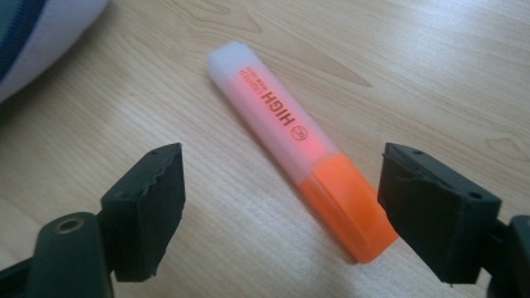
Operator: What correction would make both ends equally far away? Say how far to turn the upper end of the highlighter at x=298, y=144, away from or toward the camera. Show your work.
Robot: Ends: upper x=218, y=45; lower x=384, y=251
Axis, lower to upper (right, down, forward): (-0.57, -0.76, 0.29)
Result: Turn it toward the camera by 17°.
